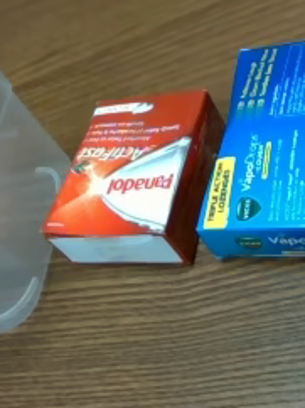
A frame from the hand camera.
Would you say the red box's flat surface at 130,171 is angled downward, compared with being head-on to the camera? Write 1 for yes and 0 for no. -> 0
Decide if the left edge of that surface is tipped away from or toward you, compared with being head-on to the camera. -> Away from me
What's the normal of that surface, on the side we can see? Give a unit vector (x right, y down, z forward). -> (-0.44, -0.54, -0.72)
